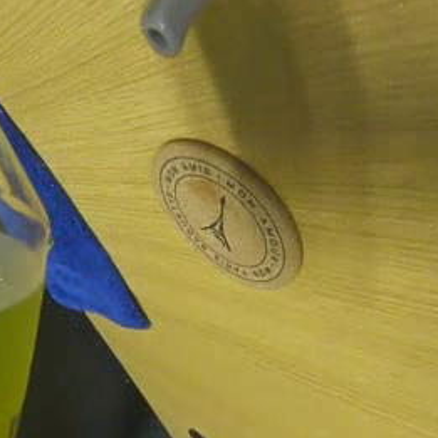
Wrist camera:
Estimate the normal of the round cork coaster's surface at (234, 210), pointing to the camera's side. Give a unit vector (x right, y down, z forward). [-0.57, 0.63, -0.52]
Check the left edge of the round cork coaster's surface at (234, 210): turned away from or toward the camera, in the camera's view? away from the camera
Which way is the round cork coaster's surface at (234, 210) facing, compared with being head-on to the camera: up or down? down
